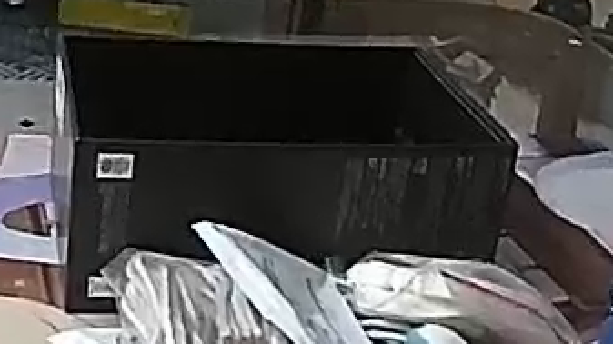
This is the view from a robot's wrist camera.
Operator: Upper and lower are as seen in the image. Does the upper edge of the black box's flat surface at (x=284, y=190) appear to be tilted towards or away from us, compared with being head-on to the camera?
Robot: Towards us
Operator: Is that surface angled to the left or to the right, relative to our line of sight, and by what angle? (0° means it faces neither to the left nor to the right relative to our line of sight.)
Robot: 17° to the right
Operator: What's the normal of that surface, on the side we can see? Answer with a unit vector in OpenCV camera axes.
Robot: (0.28, 0.41, -0.87)
